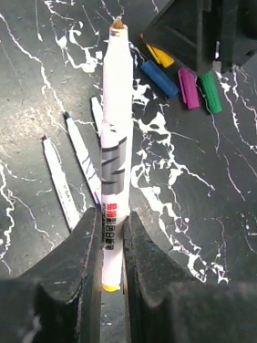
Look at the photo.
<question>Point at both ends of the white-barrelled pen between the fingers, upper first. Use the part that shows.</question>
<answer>(121,18) and (112,291)</answer>
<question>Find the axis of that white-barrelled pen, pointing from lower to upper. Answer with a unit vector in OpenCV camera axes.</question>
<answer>(0.05, -0.80, -0.59)</answer>
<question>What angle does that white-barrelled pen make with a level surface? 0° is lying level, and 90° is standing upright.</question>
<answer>37 degrees</answer>
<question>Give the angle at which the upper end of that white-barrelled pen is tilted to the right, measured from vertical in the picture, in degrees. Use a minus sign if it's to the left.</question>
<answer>2</answer>
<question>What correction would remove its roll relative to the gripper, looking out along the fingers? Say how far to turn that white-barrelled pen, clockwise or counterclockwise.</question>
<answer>Turn it counterclockwise by 2 degrees</answer>
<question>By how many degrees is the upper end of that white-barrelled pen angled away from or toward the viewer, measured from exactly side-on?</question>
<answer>Toward the viewer by 40 degrees</answer>
